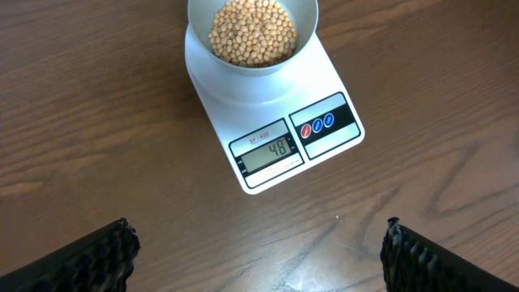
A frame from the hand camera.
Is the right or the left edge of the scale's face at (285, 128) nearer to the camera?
left

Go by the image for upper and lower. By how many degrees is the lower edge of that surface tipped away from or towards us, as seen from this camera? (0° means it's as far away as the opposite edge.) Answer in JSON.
{"direction": "towards", "degrees": 8}

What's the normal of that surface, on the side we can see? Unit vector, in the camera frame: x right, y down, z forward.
(0.08, -0.07, -0.99)

